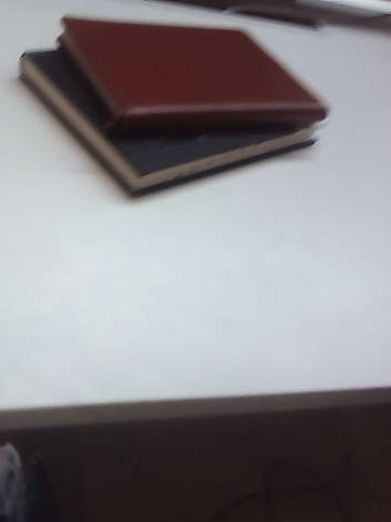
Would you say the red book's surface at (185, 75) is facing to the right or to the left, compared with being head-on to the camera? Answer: Right.
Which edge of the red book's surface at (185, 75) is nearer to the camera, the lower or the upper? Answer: Lower.
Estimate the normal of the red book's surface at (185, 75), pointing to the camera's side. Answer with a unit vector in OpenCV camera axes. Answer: [0.39, -0.63, -0.67]
